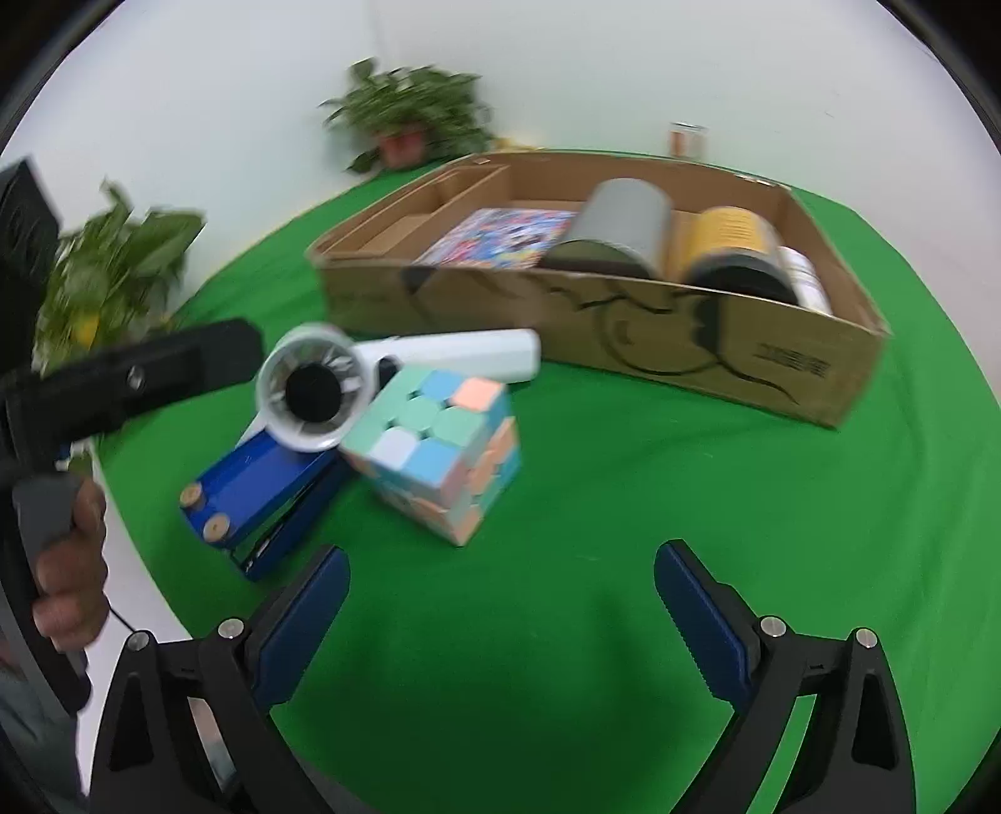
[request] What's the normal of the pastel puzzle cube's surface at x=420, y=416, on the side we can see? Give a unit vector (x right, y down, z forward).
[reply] x=-0.15, y=-0.59, z=-0.79
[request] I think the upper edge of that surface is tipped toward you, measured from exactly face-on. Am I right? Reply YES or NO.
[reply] NO
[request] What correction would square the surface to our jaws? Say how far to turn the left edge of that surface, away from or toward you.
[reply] Turn it 8° toward me
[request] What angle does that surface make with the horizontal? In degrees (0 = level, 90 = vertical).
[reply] 5°
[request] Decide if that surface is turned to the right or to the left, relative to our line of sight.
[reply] To the left
